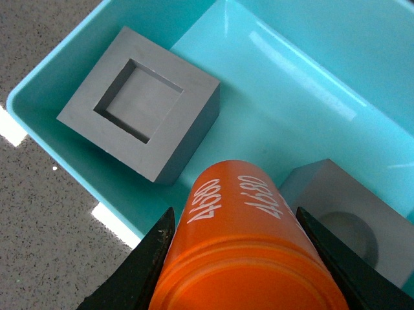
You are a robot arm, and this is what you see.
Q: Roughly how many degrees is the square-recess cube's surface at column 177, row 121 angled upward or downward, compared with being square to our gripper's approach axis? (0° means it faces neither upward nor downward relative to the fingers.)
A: 41 degrees upward
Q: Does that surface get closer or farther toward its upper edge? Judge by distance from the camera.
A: farther
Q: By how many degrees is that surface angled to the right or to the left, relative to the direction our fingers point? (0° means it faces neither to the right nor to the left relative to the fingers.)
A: 3 degrees to the left
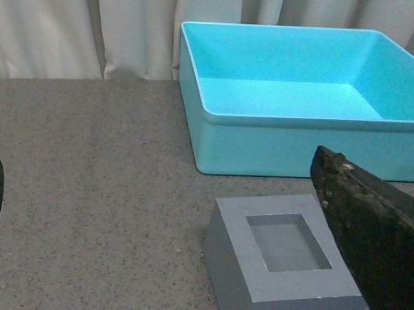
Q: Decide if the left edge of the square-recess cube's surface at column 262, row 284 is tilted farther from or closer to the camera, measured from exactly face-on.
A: closer to the camera
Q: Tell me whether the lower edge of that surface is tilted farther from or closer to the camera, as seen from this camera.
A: closer to the camera
